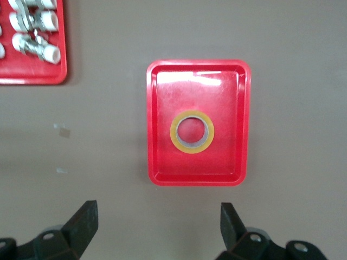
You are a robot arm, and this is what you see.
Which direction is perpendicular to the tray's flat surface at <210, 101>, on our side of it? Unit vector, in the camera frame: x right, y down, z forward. [-0.04, 0.13, -0.99]
